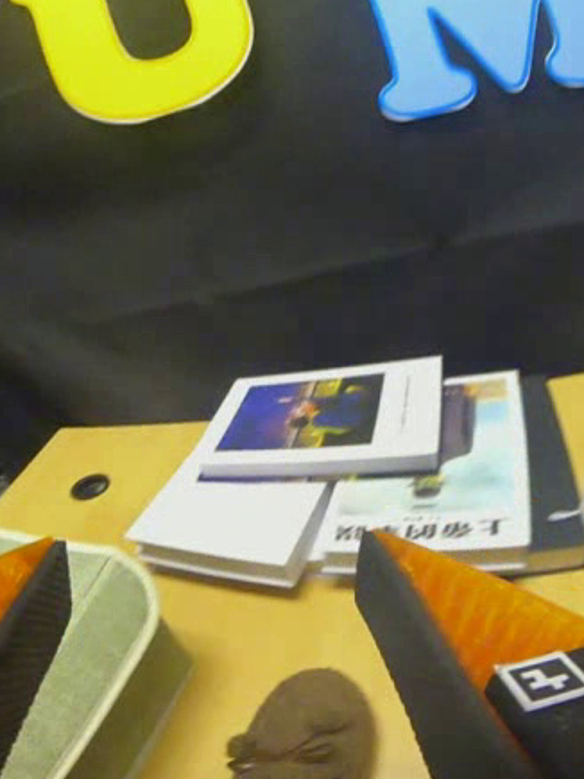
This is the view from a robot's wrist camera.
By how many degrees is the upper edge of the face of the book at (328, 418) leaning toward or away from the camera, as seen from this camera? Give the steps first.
Normal (right, down, forward): x=-0.26, y=-0.81, z=-0.52
Result: 53 deg away from the camera
